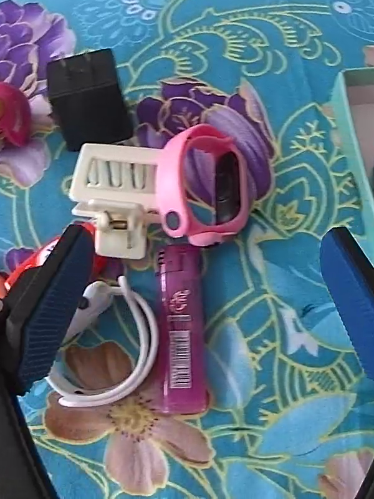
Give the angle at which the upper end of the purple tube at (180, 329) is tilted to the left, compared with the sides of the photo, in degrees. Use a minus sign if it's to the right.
2
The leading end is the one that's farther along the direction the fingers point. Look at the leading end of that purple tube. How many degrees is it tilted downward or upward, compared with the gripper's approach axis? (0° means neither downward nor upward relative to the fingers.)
38 degrees upward.
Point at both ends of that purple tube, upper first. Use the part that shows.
(177, 243) and (183, 414)
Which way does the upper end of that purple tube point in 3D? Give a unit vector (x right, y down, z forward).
[-0.03, -0.95, 0.31]
